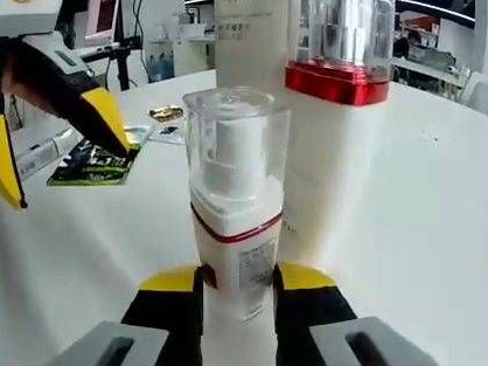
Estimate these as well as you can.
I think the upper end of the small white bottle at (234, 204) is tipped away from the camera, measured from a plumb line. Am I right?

yep

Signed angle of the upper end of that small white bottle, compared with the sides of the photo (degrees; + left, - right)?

3

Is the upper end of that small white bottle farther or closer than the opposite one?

closer

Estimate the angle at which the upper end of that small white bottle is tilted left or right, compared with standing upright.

1 degree left

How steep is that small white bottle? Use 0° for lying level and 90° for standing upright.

81 degrees

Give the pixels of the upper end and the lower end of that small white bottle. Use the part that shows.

(228, 88) and (240, 319)

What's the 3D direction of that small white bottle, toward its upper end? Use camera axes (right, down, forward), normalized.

x=-0.02, y=-0.88, z=-0.47

